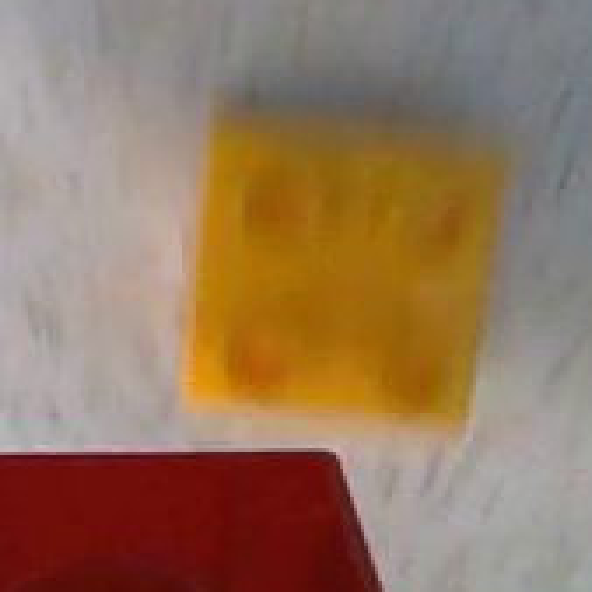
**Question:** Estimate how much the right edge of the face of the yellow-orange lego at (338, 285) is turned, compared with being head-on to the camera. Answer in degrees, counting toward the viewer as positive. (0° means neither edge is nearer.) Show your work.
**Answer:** Normal (right, down, forward): [0.08, 0.21, -0.97]
Result: -6

